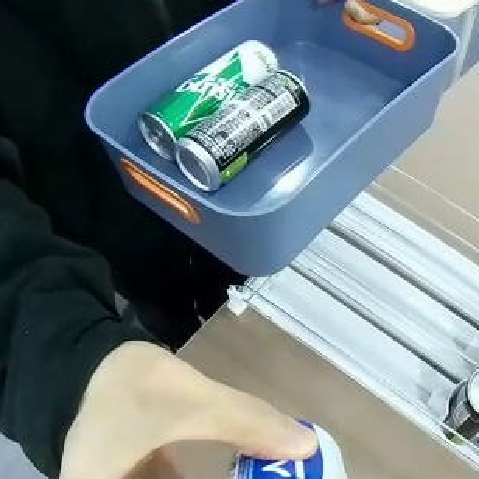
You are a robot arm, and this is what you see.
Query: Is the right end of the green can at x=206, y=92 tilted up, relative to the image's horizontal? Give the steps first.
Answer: Ends: right x=271, y=48; left x=144, y=138
Result: Yes
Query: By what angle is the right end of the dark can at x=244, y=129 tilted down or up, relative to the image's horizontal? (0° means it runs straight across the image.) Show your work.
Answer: Ends: right x=303, y=85; left x=186, y=176
Result: 38° up
